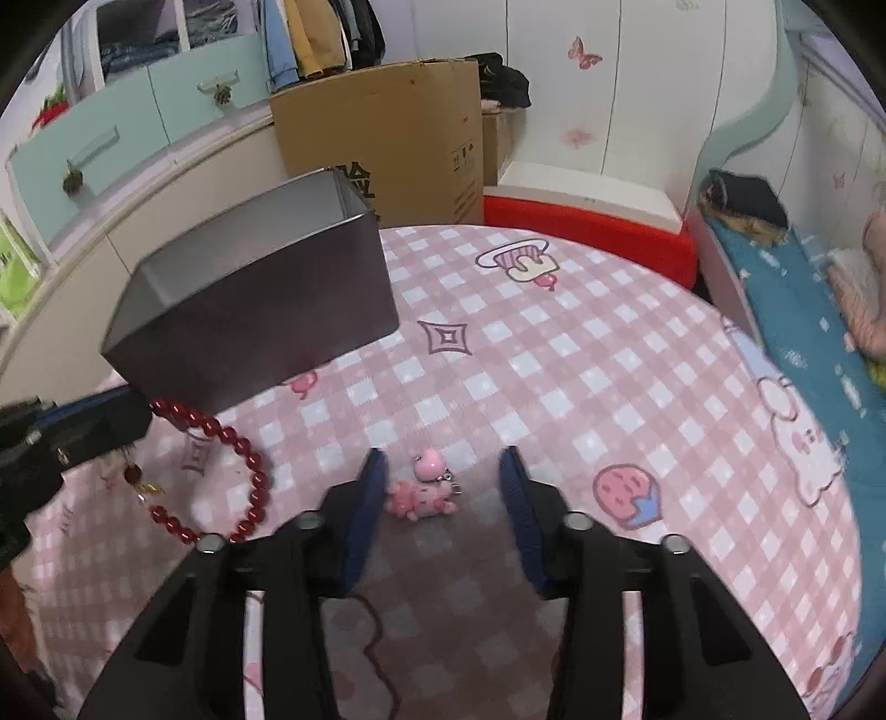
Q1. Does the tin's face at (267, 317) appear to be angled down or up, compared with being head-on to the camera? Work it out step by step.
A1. Normal (right, down, forward): (0.45, 0.66, -0.60)
Result: Down.

